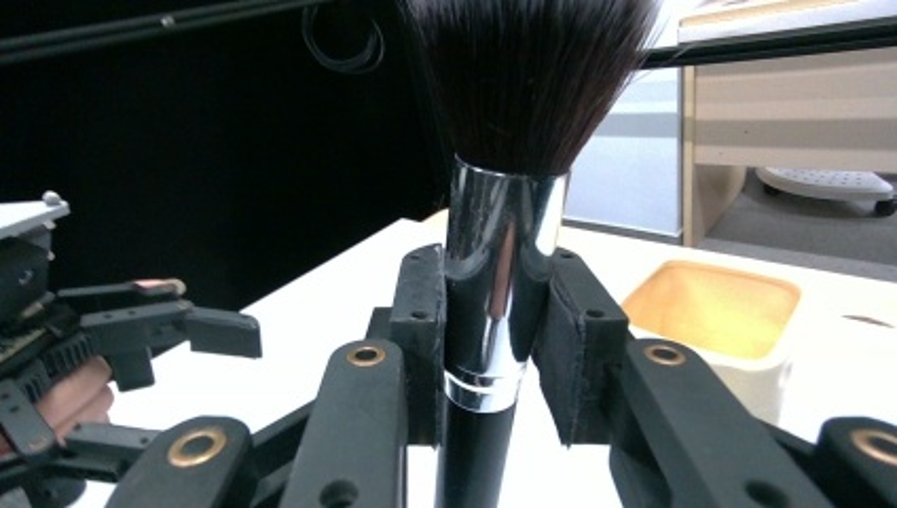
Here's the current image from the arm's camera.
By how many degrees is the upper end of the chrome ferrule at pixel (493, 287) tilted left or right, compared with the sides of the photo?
8 degrees right
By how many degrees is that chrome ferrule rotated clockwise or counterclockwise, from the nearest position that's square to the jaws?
4 degrees clockwise
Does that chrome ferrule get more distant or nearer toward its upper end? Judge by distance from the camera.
nearer
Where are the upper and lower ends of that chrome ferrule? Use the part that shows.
(509, 167) and (476, 411)
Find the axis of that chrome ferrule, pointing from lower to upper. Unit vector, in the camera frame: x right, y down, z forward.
x=0.08, y=-0.90, z=-0.43
